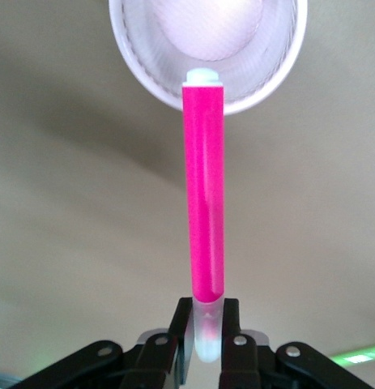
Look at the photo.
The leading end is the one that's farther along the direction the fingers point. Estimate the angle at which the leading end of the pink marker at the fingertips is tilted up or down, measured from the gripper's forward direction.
73° down
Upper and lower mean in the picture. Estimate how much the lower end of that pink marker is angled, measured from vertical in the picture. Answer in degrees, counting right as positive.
2
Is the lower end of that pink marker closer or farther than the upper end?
farther
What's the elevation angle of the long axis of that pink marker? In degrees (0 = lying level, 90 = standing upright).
16°
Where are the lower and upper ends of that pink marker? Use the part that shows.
x=210, y=361 and x=202, y=69
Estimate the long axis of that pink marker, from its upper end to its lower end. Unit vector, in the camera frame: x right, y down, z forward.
x=0.05, y=0.93, z=0.36
